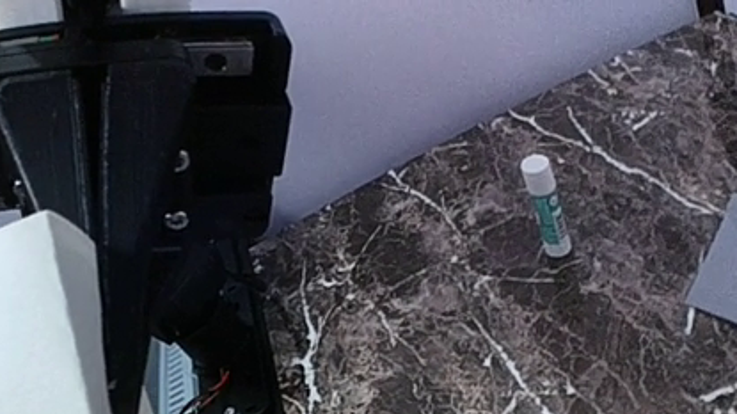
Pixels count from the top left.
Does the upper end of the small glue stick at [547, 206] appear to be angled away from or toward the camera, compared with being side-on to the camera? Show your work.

Ends: upper [532, 155]; lower [561, 257]
Axis, lower to upper (right, down, forward): [-0.41, -0.73, -0.55]
Result: Toward.

